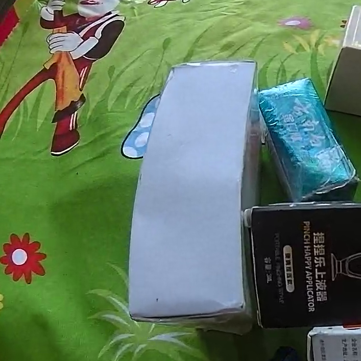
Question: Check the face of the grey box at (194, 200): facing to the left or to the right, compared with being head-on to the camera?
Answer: left

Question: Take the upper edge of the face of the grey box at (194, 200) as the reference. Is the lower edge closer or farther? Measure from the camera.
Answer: closer

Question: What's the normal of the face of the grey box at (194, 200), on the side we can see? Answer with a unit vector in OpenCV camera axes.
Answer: [-0.26, -0.46, -0.85]

